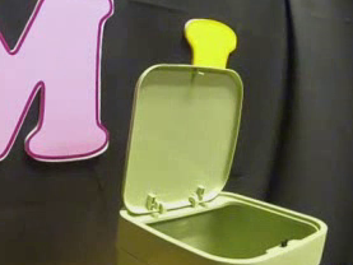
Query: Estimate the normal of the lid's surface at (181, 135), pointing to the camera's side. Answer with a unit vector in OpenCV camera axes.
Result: (0.69, 0.17, -0.70)
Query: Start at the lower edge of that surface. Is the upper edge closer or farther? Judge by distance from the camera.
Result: Closer
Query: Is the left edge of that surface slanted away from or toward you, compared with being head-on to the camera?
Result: Toward
